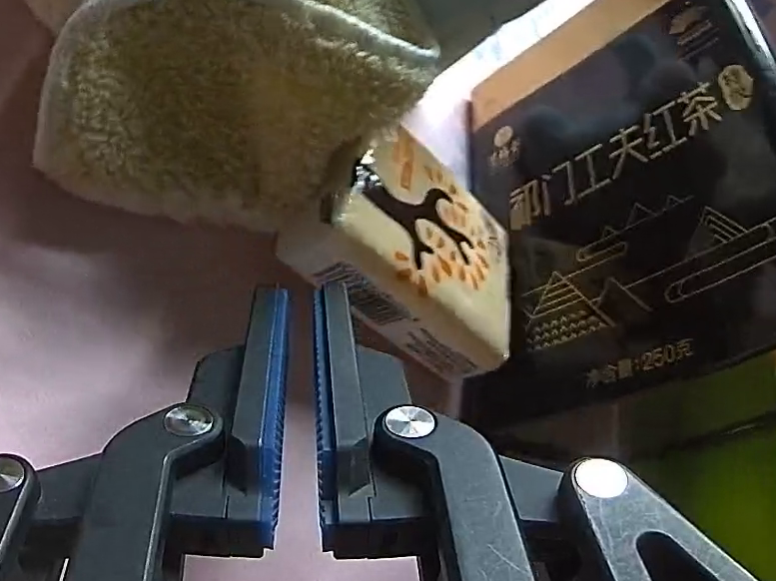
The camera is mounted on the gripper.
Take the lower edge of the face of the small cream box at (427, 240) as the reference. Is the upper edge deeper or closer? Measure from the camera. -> Deeper
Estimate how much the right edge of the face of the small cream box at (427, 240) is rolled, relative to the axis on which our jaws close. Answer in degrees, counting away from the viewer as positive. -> 40
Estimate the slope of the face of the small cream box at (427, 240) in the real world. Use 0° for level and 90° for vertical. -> 8°
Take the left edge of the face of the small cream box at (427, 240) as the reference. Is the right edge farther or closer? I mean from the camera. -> Farther
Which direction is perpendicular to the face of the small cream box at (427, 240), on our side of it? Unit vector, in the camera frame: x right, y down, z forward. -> (0.73, -0.19, -0.65)
